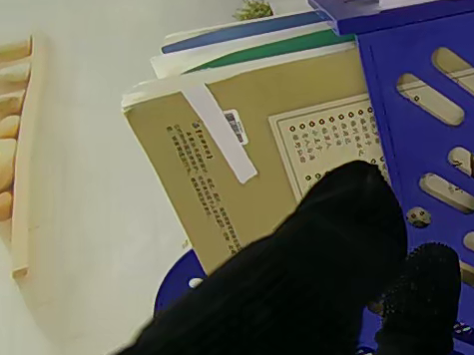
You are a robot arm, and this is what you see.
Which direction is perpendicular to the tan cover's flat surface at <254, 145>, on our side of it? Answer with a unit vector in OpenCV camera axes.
[-0.03, 0.34, -0.94]
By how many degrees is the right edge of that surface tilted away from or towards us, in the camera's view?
1 degree towards us
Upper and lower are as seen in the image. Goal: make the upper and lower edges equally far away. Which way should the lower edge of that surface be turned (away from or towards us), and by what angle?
turn it 17 degrees towards us
